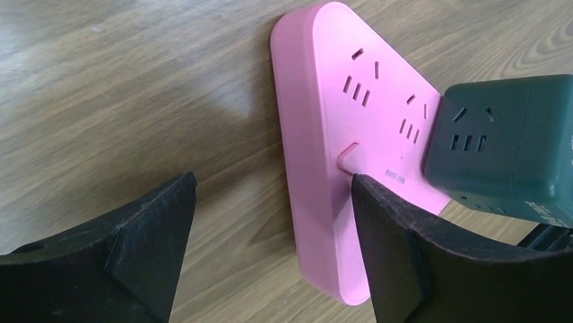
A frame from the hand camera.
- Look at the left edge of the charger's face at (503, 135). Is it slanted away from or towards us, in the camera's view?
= away from us
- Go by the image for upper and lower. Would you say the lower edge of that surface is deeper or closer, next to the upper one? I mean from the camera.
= closer
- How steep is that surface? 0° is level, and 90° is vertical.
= 89°
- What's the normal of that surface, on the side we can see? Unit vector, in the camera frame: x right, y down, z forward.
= [-0.76, -0.33, -0.56]
